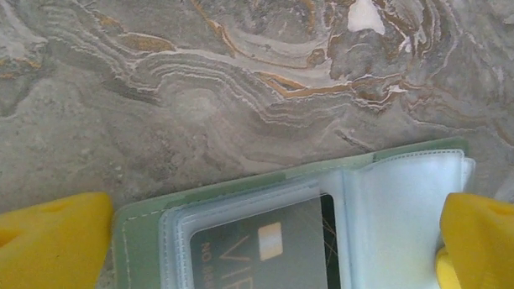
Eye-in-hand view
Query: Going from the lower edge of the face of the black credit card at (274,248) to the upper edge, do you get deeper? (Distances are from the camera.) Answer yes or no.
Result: no
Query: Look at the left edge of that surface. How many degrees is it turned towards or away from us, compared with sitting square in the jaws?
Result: towards by 30°
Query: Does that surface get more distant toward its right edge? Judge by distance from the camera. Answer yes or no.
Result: yes
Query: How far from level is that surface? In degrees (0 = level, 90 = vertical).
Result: 3°
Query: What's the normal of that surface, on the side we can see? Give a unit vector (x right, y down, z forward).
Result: [0.45, 0.10, -0.89]
